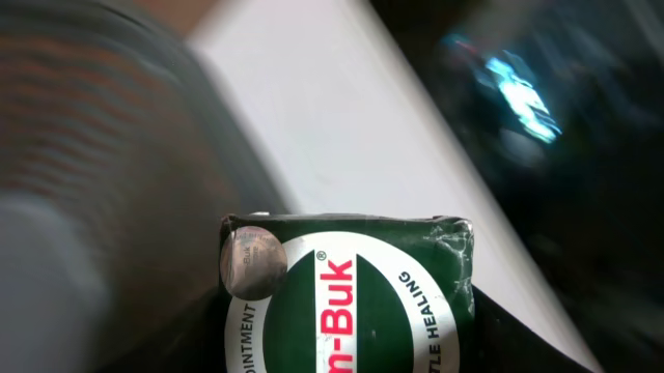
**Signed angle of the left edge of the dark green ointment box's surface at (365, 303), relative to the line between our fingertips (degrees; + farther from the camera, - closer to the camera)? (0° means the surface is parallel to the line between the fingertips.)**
6

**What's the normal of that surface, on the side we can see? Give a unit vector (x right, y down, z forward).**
x=-0.12, y=-0.08, z=-0.99

